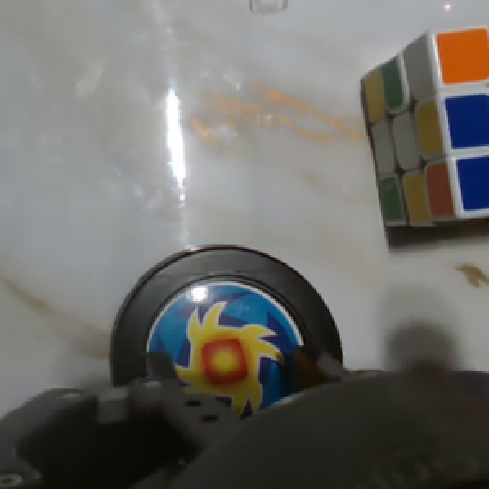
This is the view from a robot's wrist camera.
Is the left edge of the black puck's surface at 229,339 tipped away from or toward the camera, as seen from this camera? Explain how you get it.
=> Normal (right, down, forward): (0.17, -0.05, -0.99)
Result: toward the camera
